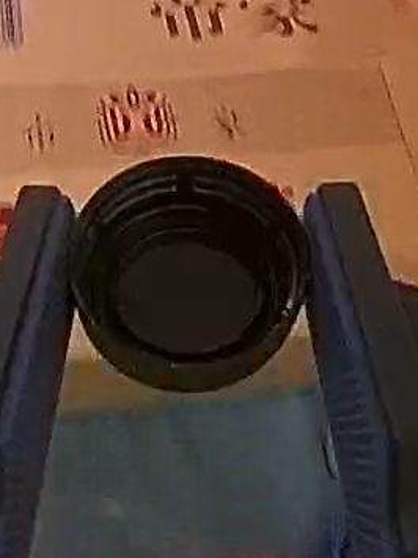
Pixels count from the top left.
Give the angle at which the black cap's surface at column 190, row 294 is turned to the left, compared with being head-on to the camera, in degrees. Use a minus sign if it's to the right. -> -3
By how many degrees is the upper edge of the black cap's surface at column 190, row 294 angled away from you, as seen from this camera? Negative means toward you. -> 8
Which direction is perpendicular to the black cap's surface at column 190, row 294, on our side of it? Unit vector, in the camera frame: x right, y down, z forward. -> [0.07, -0.15, -0.99]
